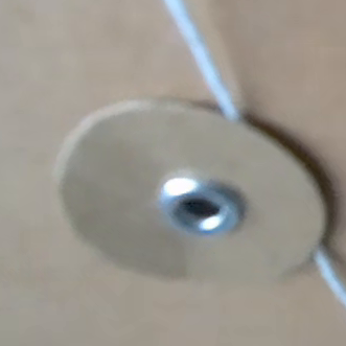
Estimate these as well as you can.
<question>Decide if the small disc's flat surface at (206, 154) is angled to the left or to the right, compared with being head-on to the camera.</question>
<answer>left</answer>
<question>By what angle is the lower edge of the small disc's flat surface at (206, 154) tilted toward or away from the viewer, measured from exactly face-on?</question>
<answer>away by 44°</answer>
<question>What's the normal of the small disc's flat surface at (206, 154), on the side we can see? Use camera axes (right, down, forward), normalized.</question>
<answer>(-0.39, 0.66, -0.64)</answer>
